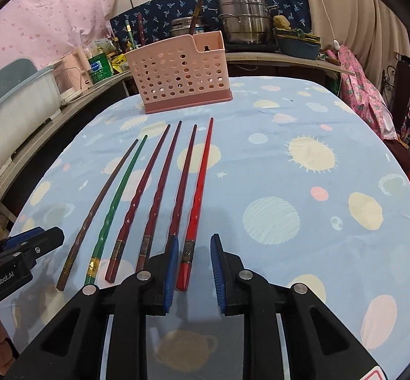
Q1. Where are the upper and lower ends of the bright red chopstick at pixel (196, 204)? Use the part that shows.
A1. (212, 117) and (181, 291)

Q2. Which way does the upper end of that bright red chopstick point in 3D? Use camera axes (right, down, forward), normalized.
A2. (0.11, -0.75, 0.65)

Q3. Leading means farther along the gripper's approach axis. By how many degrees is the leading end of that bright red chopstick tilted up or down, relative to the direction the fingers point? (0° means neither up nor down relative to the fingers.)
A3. Up by 37°.

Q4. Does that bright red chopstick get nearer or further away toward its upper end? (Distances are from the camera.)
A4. Further away.

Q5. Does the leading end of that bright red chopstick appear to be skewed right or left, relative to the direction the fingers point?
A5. Right.

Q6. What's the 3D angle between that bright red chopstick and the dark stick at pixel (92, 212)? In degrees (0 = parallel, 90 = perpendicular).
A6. 3°.

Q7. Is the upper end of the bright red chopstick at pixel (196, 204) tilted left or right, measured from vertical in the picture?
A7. Right.

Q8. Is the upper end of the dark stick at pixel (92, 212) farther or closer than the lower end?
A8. Farther.

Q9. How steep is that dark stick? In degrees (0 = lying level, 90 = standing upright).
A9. 0°.

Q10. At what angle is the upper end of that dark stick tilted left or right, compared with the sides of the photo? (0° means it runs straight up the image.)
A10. Right by 27°.

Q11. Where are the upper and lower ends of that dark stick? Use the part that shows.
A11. (137, 139) and (59, 290)

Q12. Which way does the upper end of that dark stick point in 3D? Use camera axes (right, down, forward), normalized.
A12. (0.16, -0.76, 0.64)

